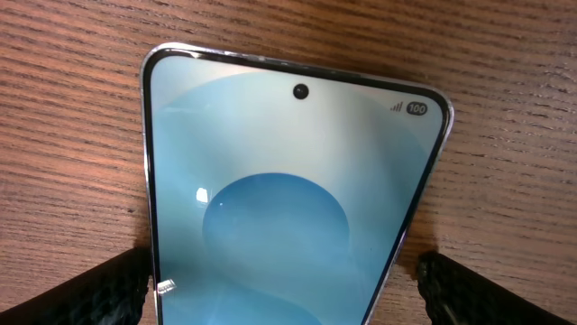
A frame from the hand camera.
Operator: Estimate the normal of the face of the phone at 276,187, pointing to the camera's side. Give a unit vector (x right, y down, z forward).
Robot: (0.01, 0.41, -0.91)
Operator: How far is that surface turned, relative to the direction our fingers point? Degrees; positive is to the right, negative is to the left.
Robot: 1
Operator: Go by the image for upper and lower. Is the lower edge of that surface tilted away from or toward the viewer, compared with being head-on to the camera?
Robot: away
